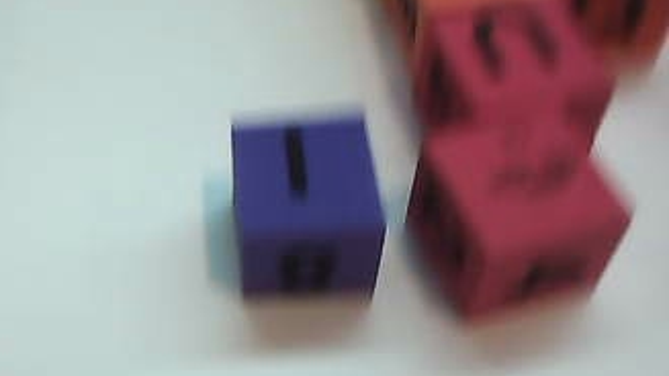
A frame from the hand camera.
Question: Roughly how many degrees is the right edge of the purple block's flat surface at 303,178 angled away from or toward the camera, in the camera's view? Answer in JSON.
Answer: {"direction": "away", "degrees": 2}

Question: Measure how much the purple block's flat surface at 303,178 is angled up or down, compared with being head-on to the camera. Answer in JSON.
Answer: {"direction": "up", "degrees": 33}

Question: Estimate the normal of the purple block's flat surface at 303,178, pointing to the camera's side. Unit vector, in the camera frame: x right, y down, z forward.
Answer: [0.05, -0.53, -0.85]

